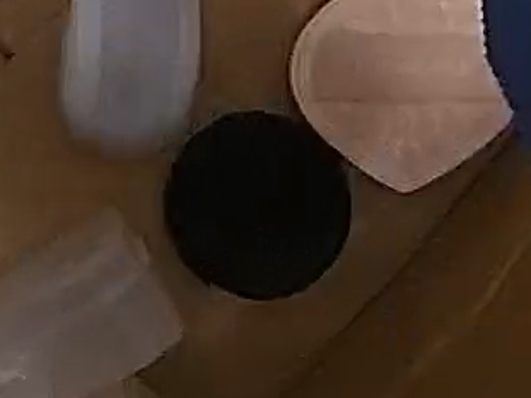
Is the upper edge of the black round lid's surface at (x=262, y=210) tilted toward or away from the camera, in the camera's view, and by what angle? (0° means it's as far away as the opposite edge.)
toward by 7°
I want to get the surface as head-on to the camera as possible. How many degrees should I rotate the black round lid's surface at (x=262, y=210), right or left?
0°
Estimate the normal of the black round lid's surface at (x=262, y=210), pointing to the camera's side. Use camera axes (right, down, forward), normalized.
(0.00, 0.10, -0.99)
